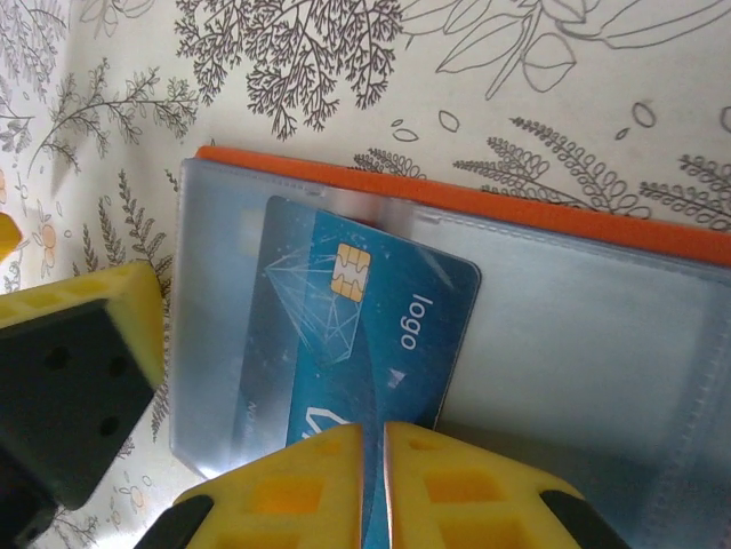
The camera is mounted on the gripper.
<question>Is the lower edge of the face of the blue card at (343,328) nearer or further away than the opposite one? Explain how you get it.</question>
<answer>Normal (right, down, forward): [-0.56, 0.09, -0.83]
Result: further away</answer>
